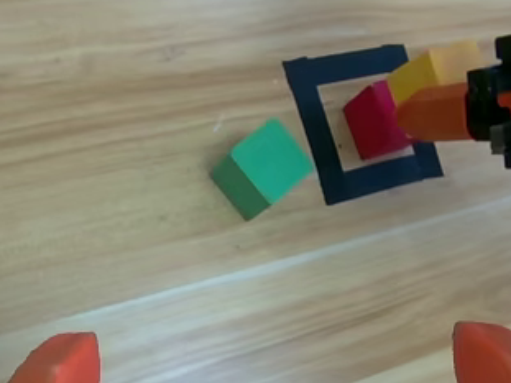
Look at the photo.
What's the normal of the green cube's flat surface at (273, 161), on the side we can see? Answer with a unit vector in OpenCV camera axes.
(0.34, -0.29, -0.89)
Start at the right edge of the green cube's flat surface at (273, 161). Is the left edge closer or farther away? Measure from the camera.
Closer
